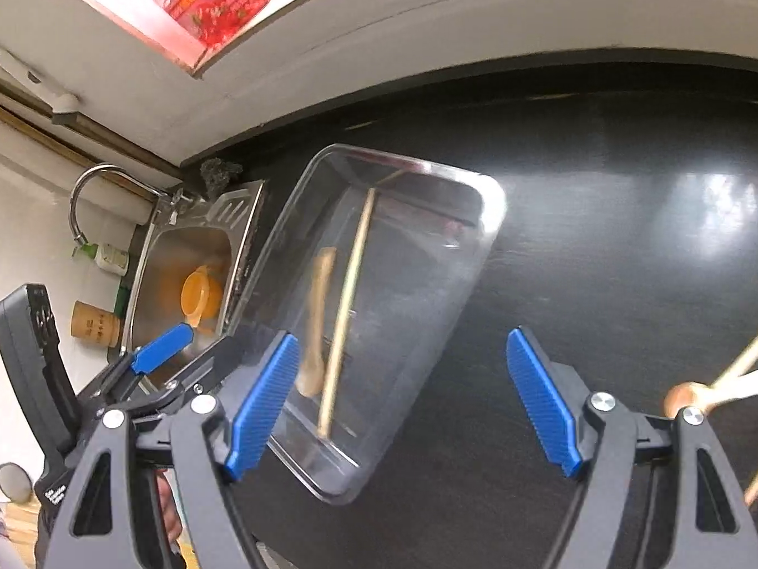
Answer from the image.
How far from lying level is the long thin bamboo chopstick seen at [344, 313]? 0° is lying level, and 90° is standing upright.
1°

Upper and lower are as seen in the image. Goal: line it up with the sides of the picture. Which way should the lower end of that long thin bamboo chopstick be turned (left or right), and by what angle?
turn it 11° right

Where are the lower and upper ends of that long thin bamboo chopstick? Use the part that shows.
[321, 439] and [372, 187]

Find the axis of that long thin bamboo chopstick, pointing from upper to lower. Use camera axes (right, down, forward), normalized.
[-0.19, 0.96, -0.20]

